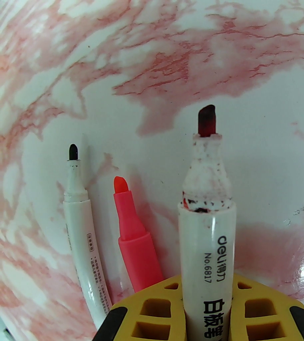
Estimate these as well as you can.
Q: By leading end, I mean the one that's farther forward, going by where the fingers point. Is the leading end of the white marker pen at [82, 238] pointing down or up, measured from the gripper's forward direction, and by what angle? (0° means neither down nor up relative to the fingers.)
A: up by 63°
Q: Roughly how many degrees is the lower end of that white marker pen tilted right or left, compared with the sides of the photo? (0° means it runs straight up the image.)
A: right by 11°
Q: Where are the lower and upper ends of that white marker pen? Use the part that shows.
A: [107, 327] and [73, 144]
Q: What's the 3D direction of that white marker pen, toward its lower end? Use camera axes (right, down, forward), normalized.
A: (0.07, 1.00, -0.02)
